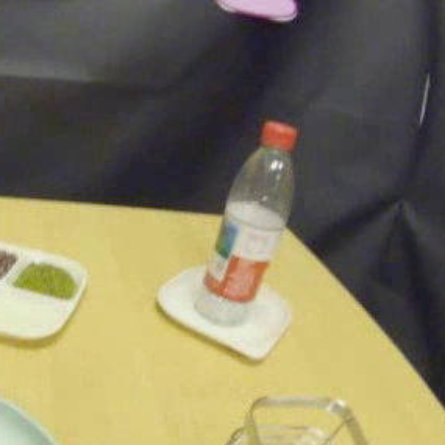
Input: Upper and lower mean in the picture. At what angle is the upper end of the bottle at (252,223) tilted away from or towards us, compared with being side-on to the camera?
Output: Towards by 13 degrees
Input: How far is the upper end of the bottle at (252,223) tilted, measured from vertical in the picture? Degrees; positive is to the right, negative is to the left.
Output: 19
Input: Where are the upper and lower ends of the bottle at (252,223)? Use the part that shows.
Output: (282,123) and (214,321)
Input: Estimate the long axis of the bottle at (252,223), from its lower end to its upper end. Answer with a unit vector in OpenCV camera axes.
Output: [0.29, -0.93, -0.24]
